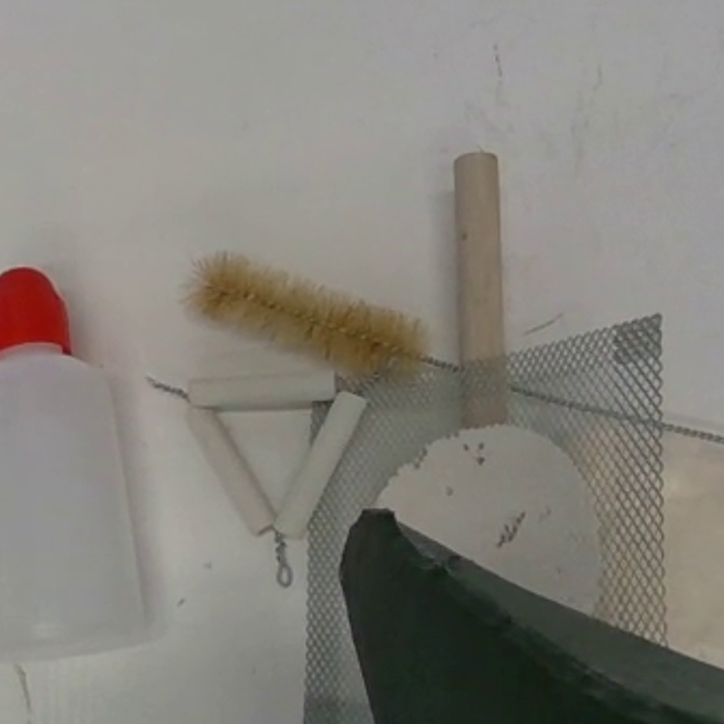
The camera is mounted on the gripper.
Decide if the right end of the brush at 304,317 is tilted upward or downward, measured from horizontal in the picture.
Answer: Down
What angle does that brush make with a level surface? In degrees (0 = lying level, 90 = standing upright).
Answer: 2°
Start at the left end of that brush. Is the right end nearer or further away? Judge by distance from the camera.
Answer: Nearer
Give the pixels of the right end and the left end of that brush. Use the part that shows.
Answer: 421,363 and 192,274
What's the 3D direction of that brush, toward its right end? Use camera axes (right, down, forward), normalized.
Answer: [0.88, 0.38, -0.28]
